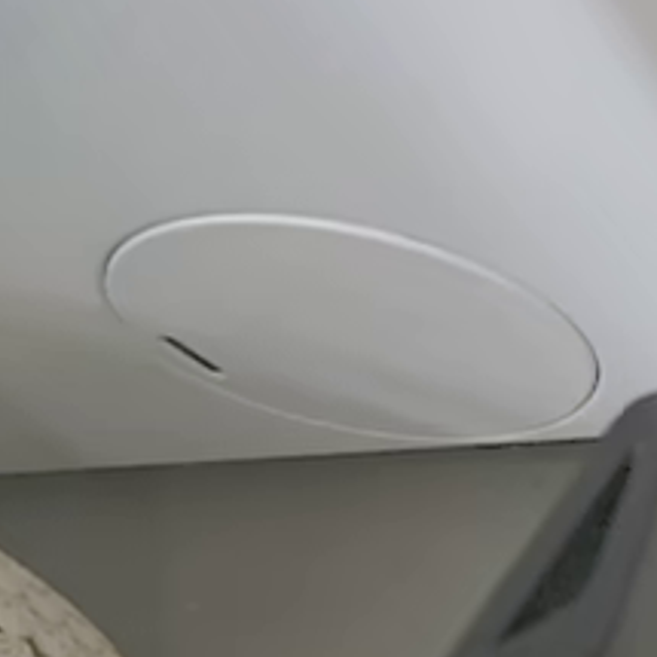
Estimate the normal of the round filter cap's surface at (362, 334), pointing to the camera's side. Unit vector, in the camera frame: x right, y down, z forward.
x=-0.26, y=0.87, z=-0.42
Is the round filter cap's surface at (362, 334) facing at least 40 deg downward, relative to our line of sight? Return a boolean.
true
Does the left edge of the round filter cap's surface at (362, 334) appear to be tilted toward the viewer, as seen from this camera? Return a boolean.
false
